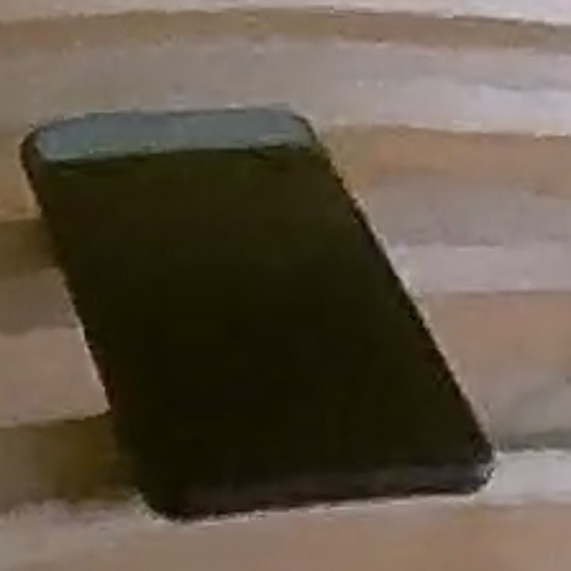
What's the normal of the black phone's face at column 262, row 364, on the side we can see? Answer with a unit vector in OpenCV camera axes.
(0.14, -0.79, -0.60)
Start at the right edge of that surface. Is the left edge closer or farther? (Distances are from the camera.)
closer
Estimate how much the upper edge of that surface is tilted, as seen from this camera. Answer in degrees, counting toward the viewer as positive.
-50
